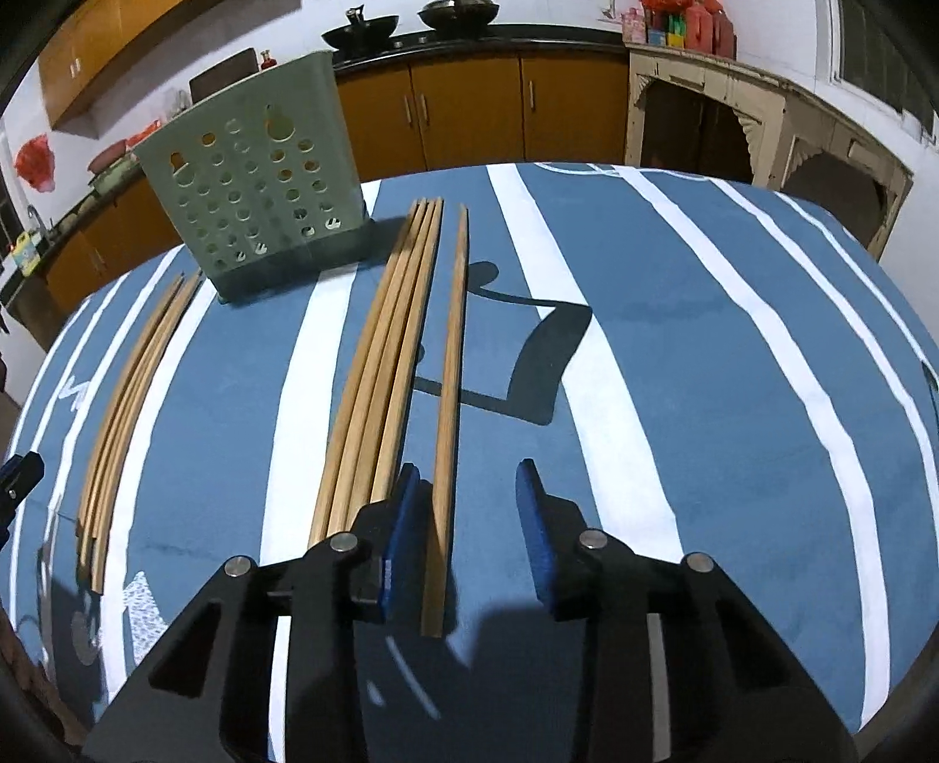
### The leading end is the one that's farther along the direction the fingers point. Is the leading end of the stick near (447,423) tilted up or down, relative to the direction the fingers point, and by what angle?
up by 39 degrees

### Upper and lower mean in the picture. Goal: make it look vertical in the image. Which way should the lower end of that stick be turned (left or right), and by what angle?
turn it right by 4 degrees

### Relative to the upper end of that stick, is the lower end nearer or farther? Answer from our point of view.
nearer

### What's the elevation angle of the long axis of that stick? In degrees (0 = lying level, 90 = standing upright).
0 degrees

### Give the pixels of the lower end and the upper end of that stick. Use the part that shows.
(433,637) and (466,207)

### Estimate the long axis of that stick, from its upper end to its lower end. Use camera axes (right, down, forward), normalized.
(-0.03, 0.80, -0.59)

